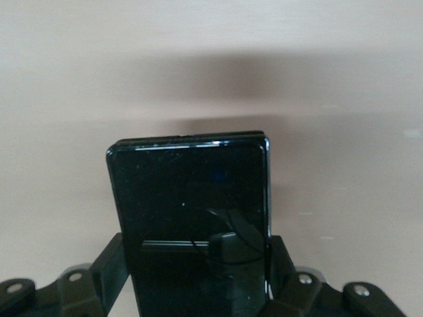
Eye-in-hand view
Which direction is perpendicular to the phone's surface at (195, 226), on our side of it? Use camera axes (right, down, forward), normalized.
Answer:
x=-0.07, y=0.33, z=-0.94
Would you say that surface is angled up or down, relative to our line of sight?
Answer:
down
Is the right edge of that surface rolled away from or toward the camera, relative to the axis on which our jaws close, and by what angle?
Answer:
3 deg toward the camera
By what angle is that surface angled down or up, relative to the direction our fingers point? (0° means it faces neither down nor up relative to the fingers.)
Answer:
9 deg down
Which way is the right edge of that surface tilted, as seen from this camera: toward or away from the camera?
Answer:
toward the camera
